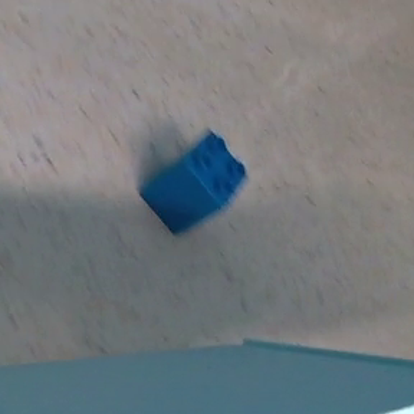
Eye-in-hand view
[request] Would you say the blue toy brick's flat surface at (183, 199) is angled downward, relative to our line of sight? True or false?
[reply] true
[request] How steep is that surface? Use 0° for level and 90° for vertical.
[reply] 90 deg
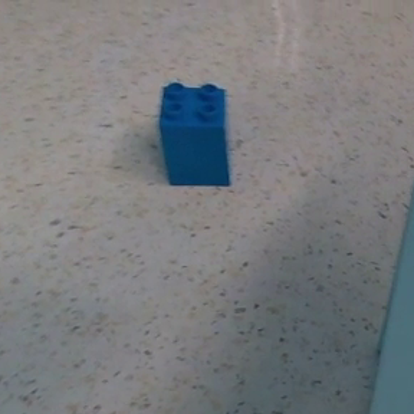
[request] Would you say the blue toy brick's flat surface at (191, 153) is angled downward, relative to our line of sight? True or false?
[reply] true
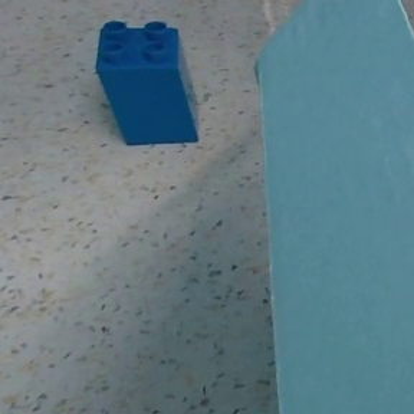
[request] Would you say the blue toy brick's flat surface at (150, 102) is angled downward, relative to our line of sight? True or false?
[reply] true
